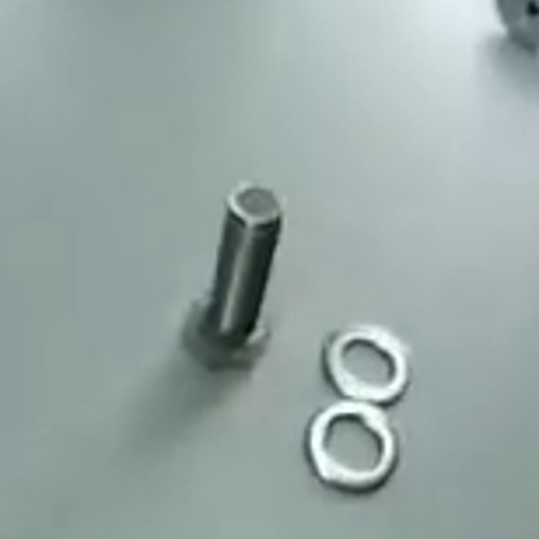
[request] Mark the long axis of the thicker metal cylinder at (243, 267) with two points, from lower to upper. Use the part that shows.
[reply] (223, 346) and (260, 188)
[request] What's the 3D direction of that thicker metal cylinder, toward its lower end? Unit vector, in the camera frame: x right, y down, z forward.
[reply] [-0.21, 0.72, 0.67]
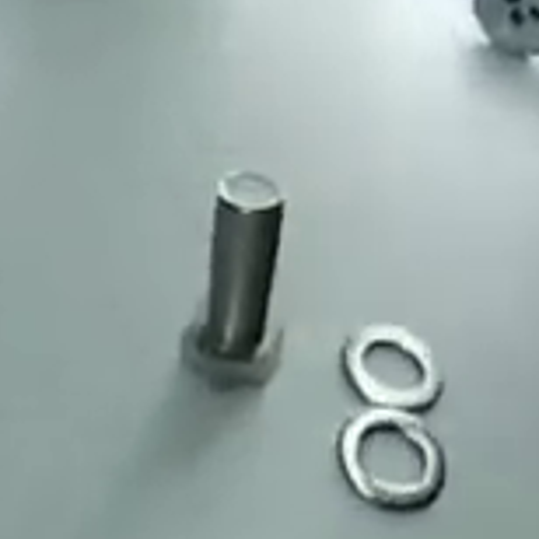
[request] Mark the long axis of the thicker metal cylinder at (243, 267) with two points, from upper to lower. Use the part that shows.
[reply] (254, 173) and (229, 360)
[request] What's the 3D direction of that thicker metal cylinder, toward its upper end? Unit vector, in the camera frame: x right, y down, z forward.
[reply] [0.15, -0.77, -0.62]
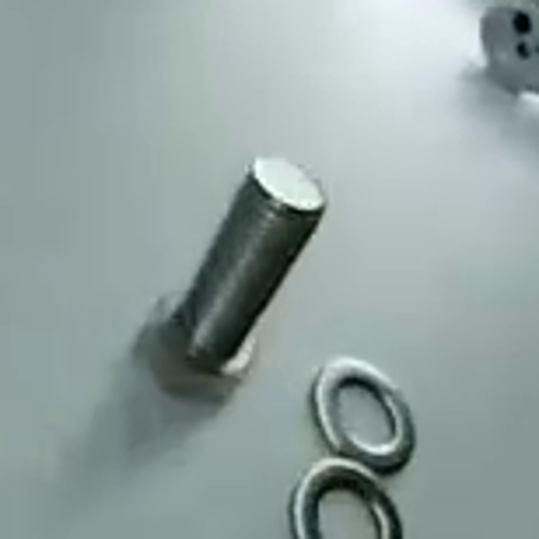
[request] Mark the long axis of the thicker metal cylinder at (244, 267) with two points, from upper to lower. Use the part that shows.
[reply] (299, 167) and (186, 366)
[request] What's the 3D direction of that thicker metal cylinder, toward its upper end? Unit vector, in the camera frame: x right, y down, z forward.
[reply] [0.43, -0.66, -0.62]
